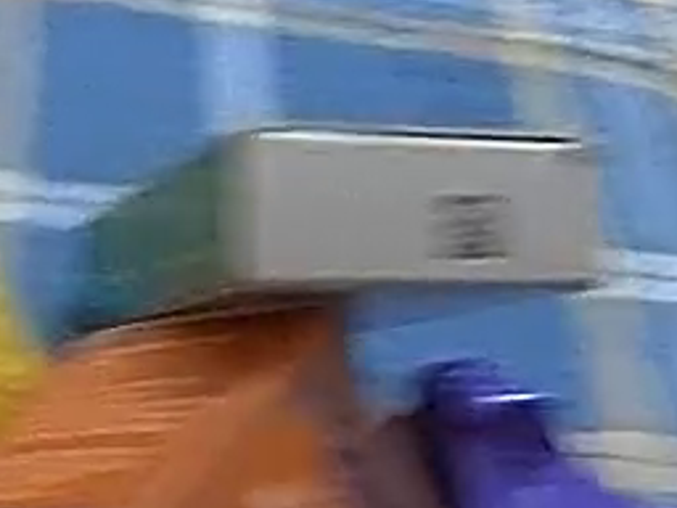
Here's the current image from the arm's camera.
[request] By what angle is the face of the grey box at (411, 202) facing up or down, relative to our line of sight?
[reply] up by 11 degrees
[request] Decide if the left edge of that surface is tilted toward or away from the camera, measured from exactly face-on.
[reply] toward
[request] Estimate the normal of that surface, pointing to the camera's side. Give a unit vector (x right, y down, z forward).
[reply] x=0.35, y=-0.15, z=-0.93
